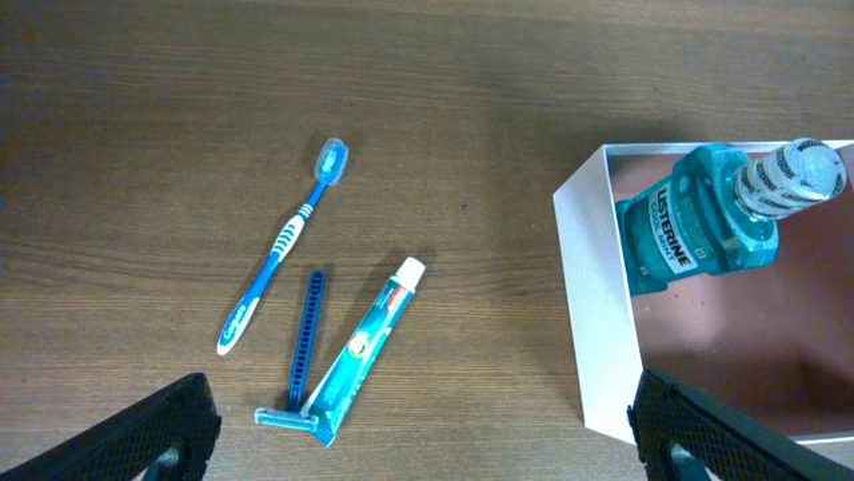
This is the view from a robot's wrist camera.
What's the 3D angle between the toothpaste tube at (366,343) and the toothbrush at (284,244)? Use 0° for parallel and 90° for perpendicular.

6 deg

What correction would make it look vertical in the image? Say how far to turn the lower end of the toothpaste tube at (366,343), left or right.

turn it 31 deg right

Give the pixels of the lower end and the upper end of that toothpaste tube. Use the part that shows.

(310,436) and (416,260)

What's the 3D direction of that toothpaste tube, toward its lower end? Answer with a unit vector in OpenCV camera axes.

(-0.51, 0.84, -0.19)

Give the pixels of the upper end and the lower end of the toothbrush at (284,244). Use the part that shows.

(346,144) and (217,353)

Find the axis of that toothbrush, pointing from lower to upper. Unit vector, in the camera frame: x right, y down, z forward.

(0.44, -0.85, 0.27)

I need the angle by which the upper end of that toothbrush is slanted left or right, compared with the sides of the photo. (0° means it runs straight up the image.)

32 deg right

